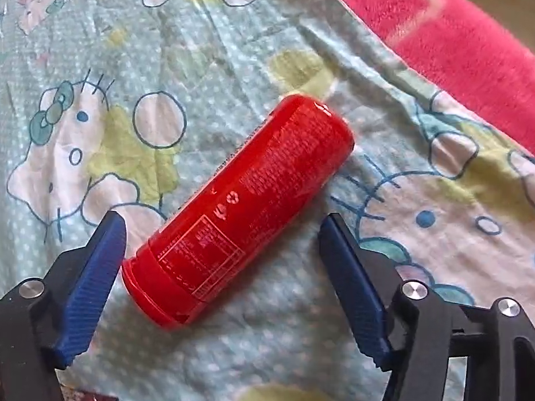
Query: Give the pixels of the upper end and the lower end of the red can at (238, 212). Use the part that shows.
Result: (327, 105) and (144, 313)
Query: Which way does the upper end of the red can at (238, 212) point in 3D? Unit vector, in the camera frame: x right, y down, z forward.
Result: [0.64, -0.76, 0.10]
